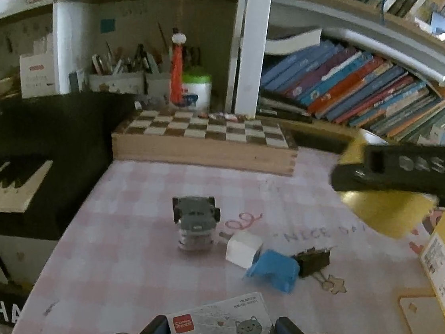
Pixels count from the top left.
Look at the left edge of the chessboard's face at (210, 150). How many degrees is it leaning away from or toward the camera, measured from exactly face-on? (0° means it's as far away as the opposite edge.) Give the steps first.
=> Normal (right, down, forward): (-0.02, 0.34, -0.94)
Result: 3 degrees away from the camera.
